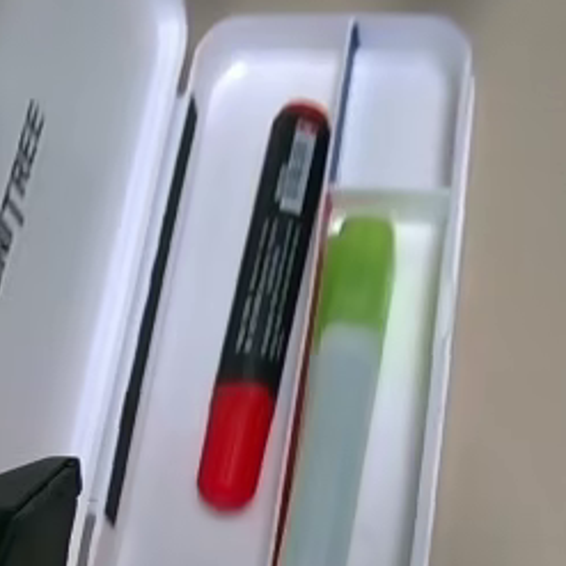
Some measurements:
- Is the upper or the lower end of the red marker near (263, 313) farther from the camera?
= Upper
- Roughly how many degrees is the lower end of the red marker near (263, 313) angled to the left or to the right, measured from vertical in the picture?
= 12° left
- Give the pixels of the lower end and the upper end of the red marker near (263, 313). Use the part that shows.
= (221, 510) and (309, 104)
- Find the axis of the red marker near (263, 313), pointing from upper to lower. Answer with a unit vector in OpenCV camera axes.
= (-0.19, 0.87, -0.45)
